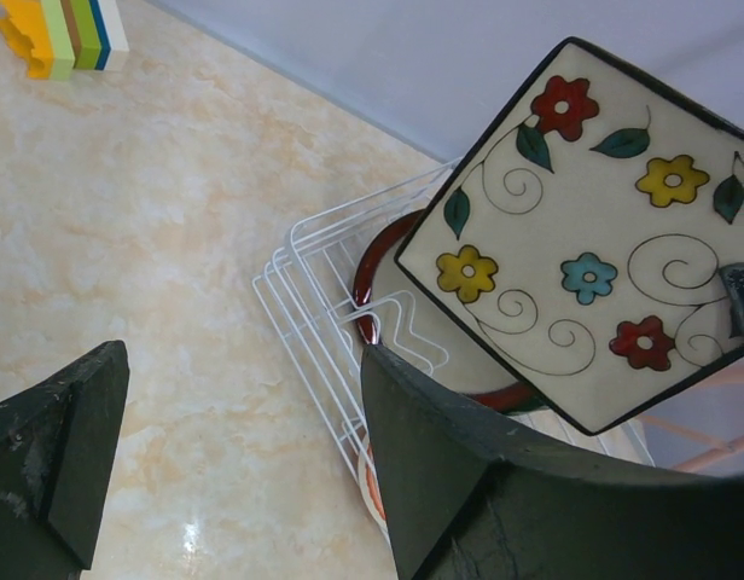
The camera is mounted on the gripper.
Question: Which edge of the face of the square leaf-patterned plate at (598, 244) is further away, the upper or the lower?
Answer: The lower edge.

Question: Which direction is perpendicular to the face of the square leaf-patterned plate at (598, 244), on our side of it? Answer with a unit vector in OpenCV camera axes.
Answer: [-0.47, 0.31, -0.83]

